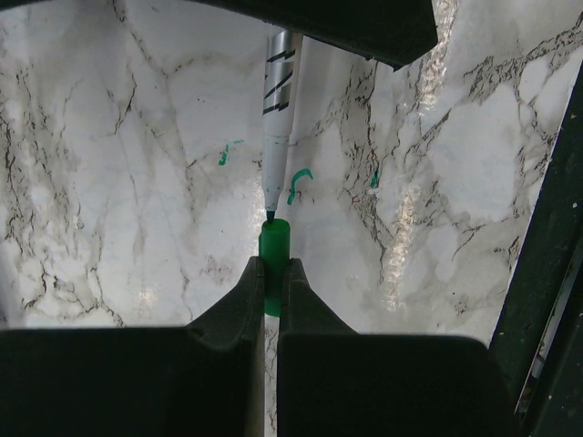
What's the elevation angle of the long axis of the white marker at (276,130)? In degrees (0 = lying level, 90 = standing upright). 22 degrees
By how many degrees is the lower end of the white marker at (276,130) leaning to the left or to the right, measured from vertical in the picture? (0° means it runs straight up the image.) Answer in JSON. {"direction": "left", "degrees": 4}
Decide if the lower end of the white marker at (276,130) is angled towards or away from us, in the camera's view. Away
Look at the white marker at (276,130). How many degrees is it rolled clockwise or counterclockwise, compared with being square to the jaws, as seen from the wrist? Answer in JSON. {"direction": "CW", "degrees": 6}
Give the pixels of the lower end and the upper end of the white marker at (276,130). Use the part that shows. (270,221) and (282,27)
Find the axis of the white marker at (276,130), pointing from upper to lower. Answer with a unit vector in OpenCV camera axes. [-0.09, 0.81, 0.58]
